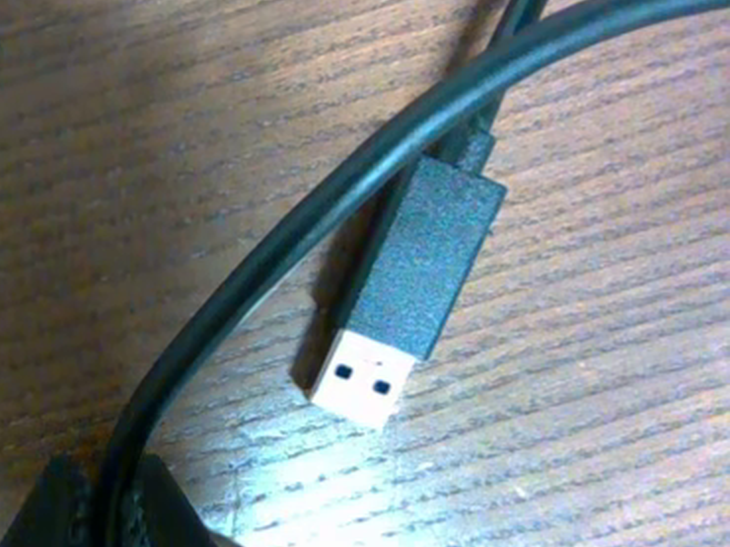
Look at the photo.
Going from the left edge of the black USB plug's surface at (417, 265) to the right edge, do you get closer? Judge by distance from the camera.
No.
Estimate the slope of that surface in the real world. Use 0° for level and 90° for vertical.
11 degrees.
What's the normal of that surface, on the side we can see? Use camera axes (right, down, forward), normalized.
(0.25, 0.13, -0.96)
